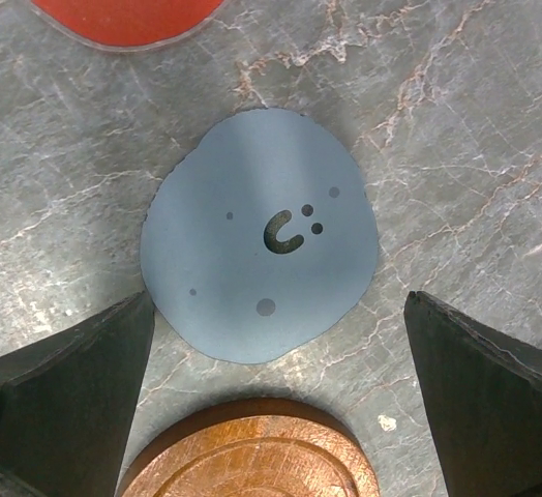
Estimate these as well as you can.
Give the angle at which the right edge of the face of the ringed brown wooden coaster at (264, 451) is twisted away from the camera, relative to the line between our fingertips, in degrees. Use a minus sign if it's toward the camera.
11
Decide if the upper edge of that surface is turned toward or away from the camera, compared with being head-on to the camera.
toward
